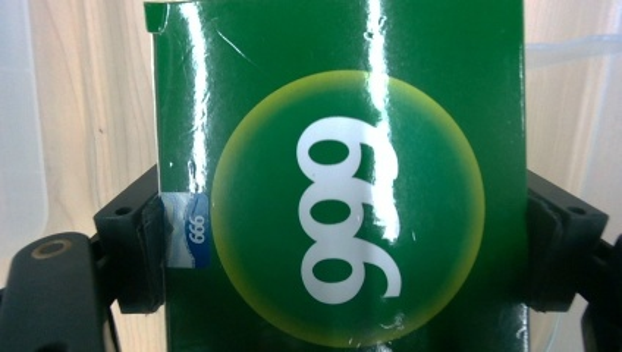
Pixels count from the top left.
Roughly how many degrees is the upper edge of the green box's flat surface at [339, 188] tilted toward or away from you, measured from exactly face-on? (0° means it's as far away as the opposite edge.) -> toward me by 5 deg
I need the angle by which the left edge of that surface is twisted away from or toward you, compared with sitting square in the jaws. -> away from me by 1 deg
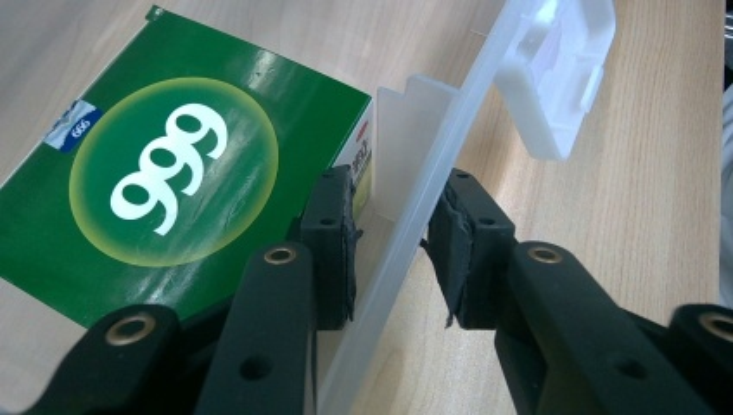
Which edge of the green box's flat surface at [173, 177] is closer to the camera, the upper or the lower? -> the lower edge
